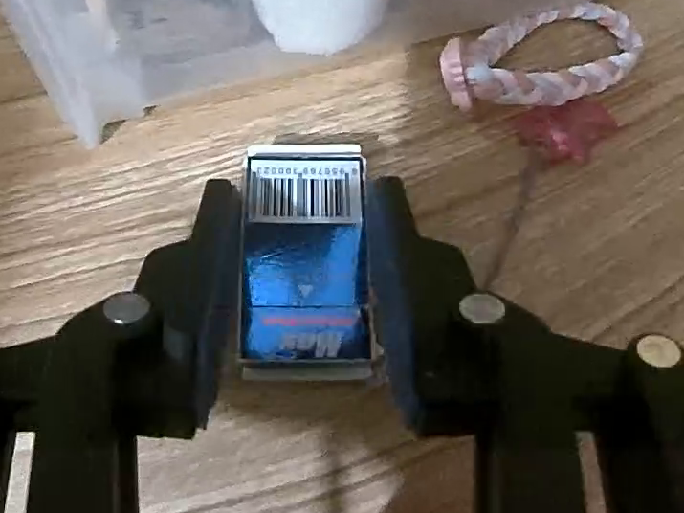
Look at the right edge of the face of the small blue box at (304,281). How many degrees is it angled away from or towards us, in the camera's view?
0°
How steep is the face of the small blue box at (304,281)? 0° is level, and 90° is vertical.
6°
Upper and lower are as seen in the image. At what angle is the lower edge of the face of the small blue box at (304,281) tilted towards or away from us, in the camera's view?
towards by 8°
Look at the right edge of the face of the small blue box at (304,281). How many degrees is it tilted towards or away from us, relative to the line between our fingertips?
towards by 1°
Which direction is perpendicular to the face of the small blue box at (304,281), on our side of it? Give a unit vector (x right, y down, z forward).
x=0.06, y=-0.19, z=-0.98
